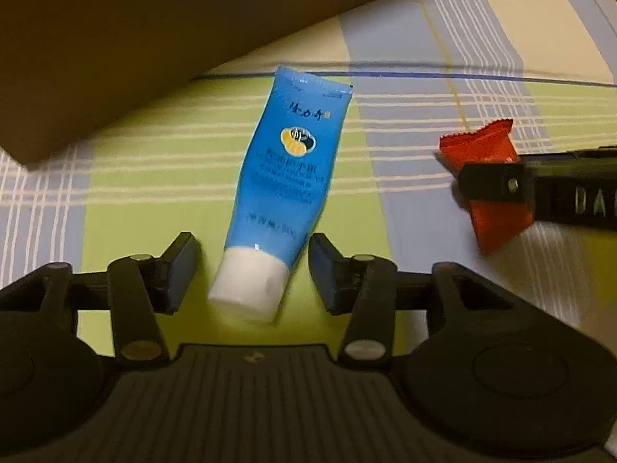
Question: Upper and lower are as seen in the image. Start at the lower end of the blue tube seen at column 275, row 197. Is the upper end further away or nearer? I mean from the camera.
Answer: Further away.

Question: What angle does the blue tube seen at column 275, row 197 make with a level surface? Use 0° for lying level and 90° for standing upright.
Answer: 0 deg.

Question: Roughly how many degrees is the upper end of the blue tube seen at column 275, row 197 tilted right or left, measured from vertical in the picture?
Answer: Right by 17 deg.

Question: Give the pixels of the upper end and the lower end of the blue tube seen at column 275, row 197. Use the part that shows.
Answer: column 311, row 73 and column 236, row 320

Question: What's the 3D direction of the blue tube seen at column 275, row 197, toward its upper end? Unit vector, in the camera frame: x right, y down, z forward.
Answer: (0.24, -0.93, 0.28)

